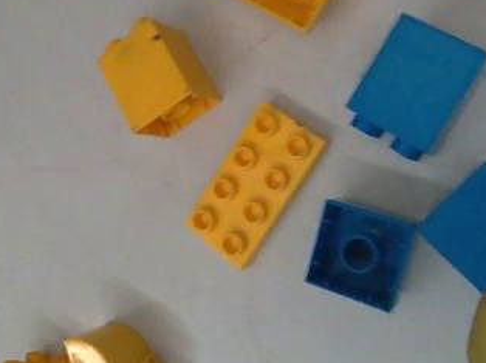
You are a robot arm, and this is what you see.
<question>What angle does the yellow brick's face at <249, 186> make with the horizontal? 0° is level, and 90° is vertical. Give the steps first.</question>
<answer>Normal (right, down, forward): x=-0.36, y=0.01, z=-0.93
Up: x=-0.36, y=0.01, z=-0.93
Result: 0°</answer>
